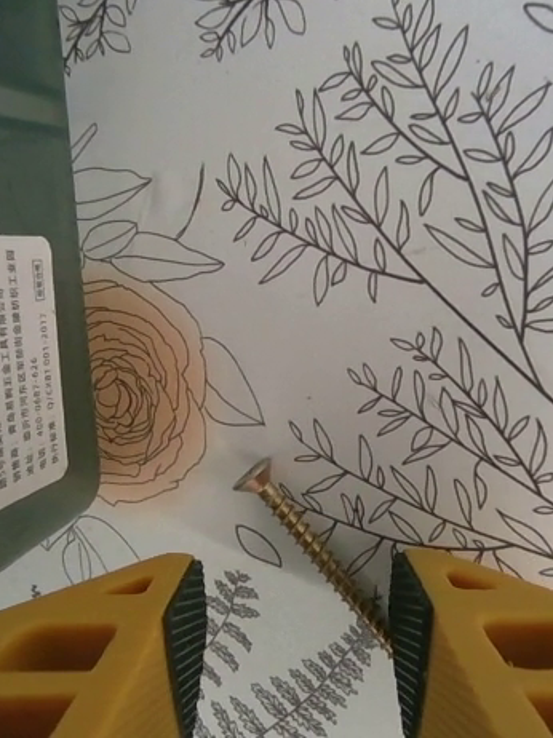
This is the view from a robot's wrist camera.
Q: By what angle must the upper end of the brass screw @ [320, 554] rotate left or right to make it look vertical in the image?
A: turn it right by 39°
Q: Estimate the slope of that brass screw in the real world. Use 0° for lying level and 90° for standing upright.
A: 0°
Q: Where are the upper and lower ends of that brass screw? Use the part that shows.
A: [250, 469] and [396, 647]
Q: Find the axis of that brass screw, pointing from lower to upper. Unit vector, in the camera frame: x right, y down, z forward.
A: (-0.64, -0.77, 0.08)
